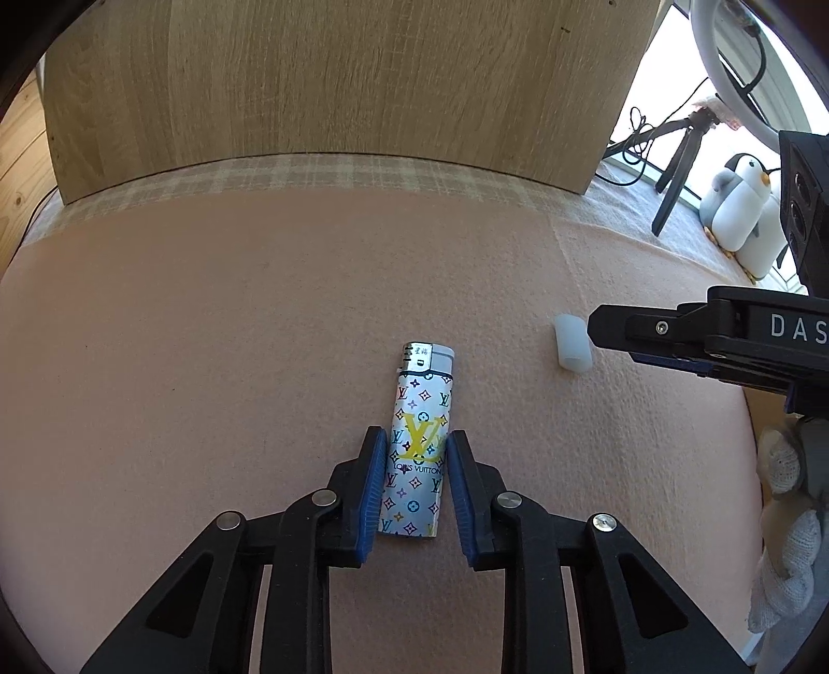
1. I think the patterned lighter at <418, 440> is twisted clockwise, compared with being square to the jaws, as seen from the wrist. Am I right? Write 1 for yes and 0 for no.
1
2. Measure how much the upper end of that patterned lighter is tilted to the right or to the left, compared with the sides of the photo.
6° to the right
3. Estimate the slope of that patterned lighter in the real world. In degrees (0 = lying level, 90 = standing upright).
0°
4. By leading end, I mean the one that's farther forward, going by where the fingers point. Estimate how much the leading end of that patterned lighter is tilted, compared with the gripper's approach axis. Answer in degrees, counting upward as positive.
48
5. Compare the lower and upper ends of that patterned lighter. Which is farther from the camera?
The upper end
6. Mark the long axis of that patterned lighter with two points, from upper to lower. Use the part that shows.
<428, 343> and <406, 536>
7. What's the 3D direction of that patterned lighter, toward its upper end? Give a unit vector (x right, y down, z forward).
x=0.11, y=-0.86, z=0.50
